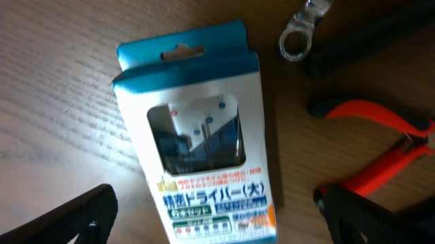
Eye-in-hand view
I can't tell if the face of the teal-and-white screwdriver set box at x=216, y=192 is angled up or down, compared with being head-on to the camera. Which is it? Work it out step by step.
Normal (right, down, forward): x=0.01, y=0.36, z=-0.93
Result: Down

